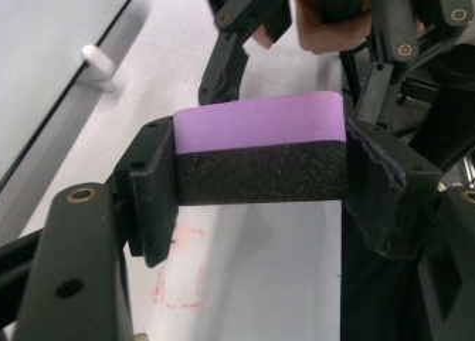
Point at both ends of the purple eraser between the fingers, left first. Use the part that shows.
(174, 134) and (344, 115)

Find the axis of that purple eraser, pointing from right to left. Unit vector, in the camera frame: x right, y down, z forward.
x=-0.99, y=0.10, z=0.14

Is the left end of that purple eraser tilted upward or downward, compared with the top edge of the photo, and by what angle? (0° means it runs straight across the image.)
7° downward

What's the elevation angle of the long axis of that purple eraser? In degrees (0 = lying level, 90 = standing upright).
21°

